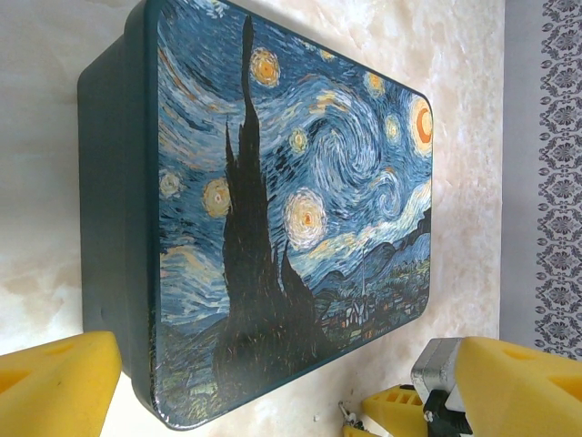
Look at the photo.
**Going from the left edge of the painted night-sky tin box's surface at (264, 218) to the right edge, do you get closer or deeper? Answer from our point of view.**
Deeper

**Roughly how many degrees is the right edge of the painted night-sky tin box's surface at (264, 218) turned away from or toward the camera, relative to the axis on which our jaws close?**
Away by 44 degrees

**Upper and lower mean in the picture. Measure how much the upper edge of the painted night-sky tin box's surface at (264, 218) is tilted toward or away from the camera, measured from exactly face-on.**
Toward by 3 degrees

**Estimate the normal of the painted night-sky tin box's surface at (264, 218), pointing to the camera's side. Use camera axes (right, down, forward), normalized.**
x=0.71, y=0.04, z=-0.71

